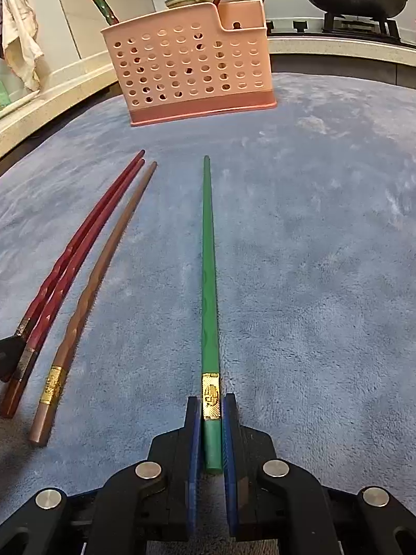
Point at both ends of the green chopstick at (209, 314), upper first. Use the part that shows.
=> (206, 155) and (212, 473)
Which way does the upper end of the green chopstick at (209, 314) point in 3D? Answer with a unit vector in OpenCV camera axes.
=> x=-0.01, y=-0.71, z=0.70
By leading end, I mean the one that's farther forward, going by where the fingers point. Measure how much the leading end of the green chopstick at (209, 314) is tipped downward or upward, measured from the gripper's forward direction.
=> 40 deg up.
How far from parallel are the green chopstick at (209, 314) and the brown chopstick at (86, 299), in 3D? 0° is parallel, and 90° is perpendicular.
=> 8 deg.
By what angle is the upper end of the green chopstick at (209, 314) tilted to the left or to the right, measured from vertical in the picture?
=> 1 deg left.
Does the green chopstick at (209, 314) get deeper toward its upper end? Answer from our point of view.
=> Yep.
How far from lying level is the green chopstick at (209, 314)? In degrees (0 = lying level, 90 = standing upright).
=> 1 deg.
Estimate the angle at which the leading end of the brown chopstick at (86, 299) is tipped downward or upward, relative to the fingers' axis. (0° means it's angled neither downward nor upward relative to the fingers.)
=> 41 deg up.
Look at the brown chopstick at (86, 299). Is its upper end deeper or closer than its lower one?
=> Deeper.
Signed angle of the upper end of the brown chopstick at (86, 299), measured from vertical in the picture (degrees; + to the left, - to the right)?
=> -23
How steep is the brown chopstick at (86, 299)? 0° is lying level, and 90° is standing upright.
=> 1 deg.
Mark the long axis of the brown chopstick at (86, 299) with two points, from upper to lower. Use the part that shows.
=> (155, 162) and (36, 445)
